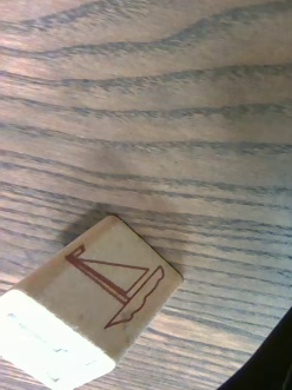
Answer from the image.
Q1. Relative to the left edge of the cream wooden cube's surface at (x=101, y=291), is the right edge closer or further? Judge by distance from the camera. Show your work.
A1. Normal (right, down, forward): (0.47, -0.43, -0.77)
Result: further

